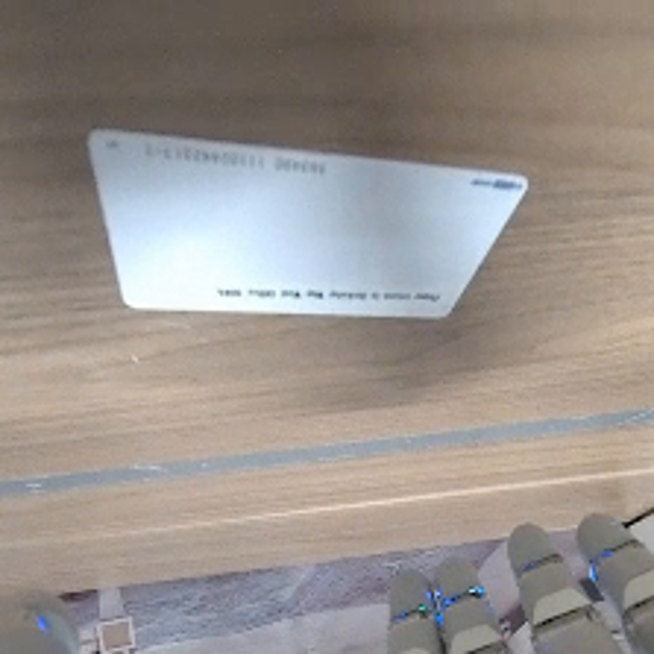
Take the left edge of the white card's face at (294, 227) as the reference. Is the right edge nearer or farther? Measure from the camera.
farther
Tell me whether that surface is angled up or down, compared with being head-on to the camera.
down
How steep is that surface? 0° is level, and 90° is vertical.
0°
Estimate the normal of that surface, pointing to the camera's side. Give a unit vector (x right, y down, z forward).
(0.10, 0.89, -0.45)
